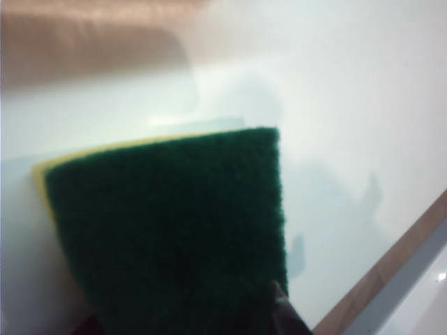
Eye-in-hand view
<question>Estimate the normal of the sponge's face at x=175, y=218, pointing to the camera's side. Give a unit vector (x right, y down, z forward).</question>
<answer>(0.59, -0.01, -0.81)</answer>
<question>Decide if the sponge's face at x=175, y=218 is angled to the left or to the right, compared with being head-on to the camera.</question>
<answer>right</answer>
